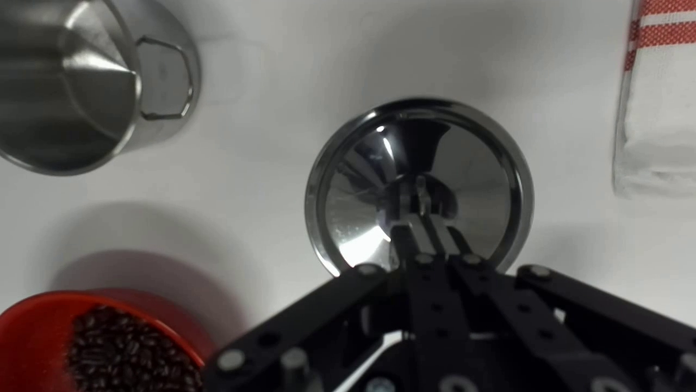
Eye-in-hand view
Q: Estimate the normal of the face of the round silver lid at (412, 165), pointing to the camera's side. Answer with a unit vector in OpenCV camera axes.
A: [-0.08, 0.26, -0.96]
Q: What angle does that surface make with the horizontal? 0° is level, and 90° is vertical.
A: 3°
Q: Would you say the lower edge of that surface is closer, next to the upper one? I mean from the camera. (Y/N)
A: N
